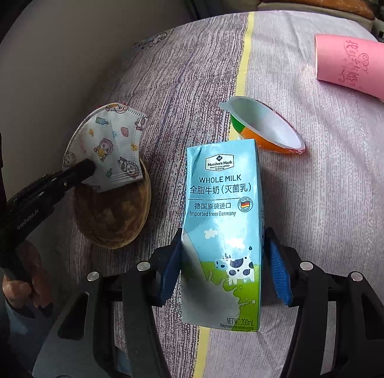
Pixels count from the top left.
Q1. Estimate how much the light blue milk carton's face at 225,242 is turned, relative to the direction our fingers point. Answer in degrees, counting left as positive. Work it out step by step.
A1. Normal (right, down, forward): x=-0.40, y=-0.27, z=-0.88
Fingers: x=0.18, y=-0.26, z=0.95
Result: 16

